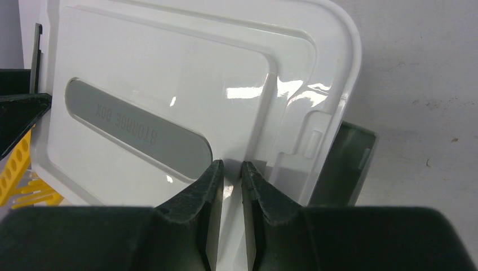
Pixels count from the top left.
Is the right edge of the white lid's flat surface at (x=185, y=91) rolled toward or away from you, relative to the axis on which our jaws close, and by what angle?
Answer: 28° toward
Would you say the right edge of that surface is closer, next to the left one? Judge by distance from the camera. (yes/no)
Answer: yes
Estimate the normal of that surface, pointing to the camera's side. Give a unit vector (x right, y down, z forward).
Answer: [-0.46, 0.07, -0.89]
